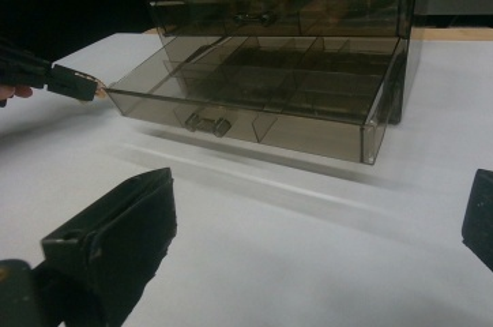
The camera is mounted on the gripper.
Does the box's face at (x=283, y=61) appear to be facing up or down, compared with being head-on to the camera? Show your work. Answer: Normal (right, down, forward): (-0.51, 0.61, -0.61)
Result: down
